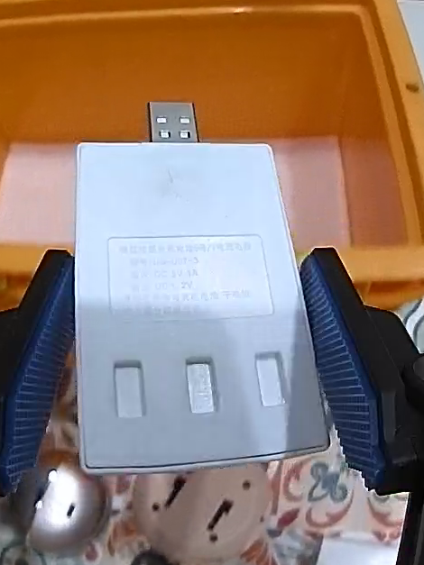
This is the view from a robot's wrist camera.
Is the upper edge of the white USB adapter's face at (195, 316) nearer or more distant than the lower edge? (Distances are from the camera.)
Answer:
more distant
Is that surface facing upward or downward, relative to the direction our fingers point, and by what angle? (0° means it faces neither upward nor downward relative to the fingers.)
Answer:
up by 45 deg
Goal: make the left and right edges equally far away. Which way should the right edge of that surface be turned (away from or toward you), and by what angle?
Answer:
turn it toward me by 3 deg
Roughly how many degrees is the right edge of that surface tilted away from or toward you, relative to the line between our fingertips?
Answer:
away by 2 deg
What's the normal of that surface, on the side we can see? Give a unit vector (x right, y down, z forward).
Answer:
x=0.07, y=-0.24, z=-0.97
